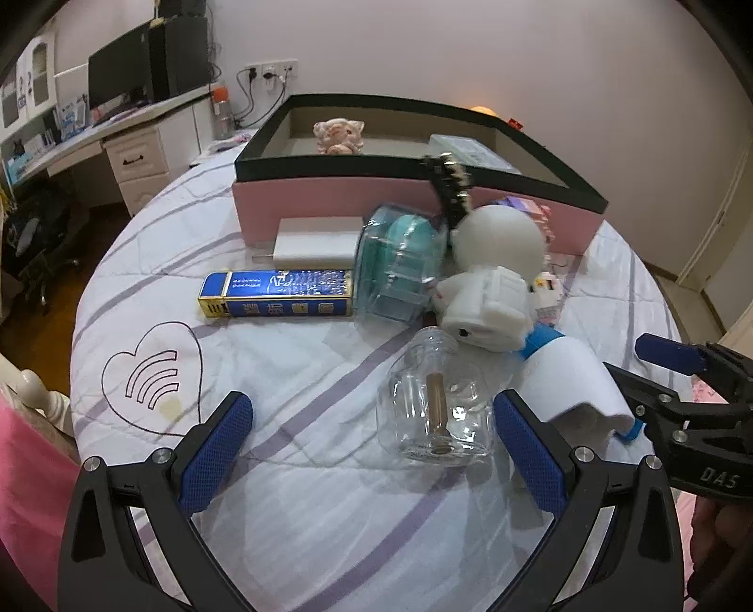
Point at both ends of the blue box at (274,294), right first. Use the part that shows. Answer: (352,293) and (198,295)
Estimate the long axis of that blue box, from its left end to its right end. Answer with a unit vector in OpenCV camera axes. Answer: (0.99, -0.01, 0.17)
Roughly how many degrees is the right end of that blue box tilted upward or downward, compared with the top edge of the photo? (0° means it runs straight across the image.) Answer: upward by 1 deg
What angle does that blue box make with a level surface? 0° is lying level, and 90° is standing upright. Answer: 1 deg
